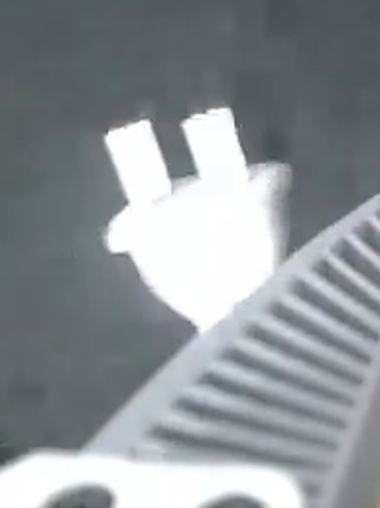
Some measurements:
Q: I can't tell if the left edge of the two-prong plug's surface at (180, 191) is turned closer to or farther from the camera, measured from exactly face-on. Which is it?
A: farther
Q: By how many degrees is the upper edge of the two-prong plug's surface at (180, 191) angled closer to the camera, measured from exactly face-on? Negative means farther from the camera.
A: 17
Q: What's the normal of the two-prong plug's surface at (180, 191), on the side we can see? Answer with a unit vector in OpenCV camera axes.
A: x=-0.45, y=0.32, z=-0.83
